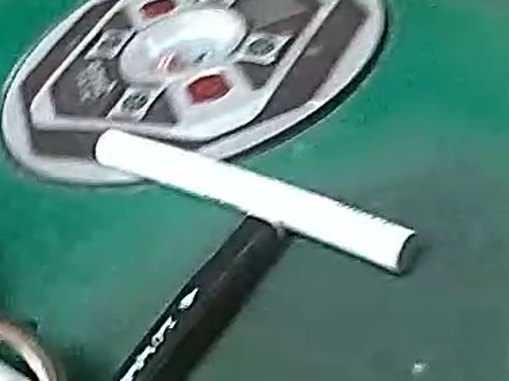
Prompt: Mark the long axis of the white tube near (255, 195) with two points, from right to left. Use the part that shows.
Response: (413, 257) and (94, 143)

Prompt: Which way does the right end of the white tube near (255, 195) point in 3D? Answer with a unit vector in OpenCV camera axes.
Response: x=0.76, y=0.27, z=-0.58

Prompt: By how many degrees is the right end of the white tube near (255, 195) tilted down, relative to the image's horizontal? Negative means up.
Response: 20

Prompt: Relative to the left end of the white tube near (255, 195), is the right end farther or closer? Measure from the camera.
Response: Closer

